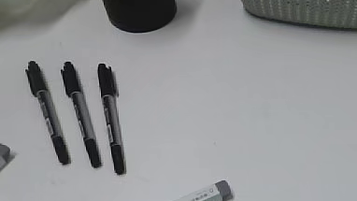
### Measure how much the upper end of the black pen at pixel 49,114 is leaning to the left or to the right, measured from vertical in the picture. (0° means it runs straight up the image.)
20° to the left

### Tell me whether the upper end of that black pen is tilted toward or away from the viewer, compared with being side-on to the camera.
away from the viewer

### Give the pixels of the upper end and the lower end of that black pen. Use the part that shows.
30,62 and 67,164

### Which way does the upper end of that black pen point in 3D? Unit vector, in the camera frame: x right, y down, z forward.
x=-0.35, y=-0.66, z=0.66

